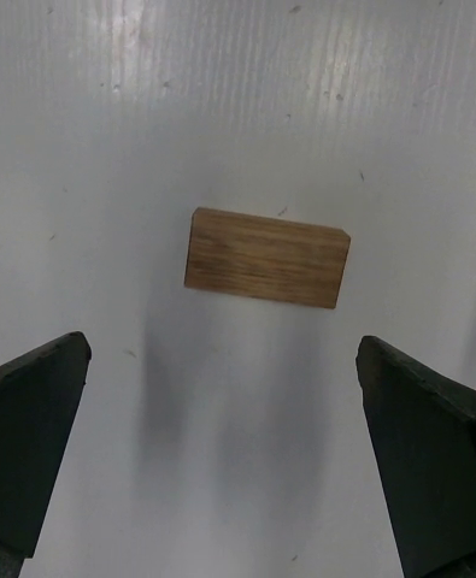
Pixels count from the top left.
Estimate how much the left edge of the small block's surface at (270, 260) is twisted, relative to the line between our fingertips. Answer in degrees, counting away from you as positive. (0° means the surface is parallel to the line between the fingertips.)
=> 0
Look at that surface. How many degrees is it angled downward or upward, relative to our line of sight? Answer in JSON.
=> {"direction": "down", "degrees": 15}
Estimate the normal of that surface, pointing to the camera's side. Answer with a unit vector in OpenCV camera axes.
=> (-0.01, 0.31, -0.95)
